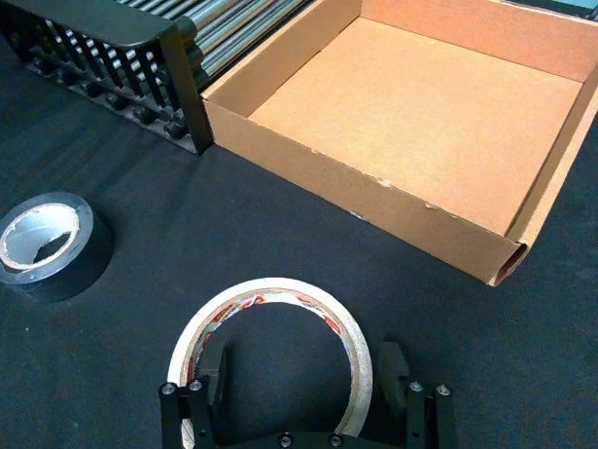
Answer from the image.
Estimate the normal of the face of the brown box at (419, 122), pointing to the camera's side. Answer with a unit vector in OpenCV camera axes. [-0.05, -0.57, -0.82]
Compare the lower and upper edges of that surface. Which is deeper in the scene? The upper edge
